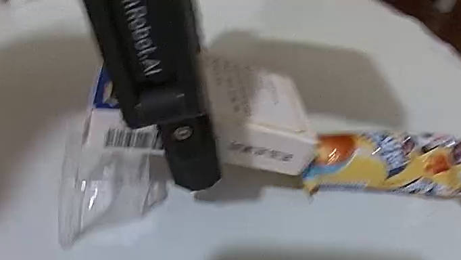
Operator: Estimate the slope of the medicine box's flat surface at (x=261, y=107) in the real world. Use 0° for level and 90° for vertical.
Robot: 17°
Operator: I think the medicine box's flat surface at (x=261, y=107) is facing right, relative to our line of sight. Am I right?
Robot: Yes
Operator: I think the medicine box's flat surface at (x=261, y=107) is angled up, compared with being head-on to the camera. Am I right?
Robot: Yes
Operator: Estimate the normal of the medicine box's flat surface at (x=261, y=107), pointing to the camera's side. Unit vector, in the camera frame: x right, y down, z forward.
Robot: (0.28, -0.80, -0.52)
